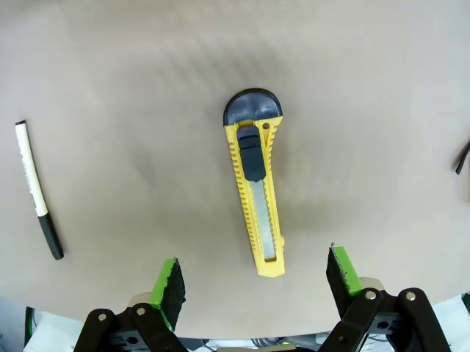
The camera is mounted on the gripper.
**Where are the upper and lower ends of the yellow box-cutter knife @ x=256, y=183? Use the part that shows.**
x=241, y=89 and x=269, y=277

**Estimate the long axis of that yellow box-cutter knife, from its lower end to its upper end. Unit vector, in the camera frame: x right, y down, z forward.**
[-0.17, -0.91, -0.37]

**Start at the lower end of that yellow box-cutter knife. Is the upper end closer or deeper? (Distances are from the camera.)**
closer

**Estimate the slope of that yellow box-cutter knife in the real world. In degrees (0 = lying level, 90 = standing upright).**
2 degrees

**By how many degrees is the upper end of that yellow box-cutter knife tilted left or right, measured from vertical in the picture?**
left by 9 degrees

